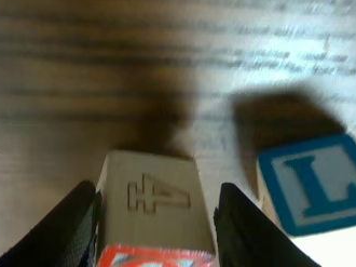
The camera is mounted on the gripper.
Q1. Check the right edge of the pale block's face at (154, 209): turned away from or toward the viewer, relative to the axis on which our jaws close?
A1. away

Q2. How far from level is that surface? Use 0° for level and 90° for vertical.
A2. 88 deg

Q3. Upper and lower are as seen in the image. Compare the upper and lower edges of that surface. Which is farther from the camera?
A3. upper

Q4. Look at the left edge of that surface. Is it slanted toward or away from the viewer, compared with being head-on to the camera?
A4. toward

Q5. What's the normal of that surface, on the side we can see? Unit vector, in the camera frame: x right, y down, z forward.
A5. (0.25, -0.73, -0.64)

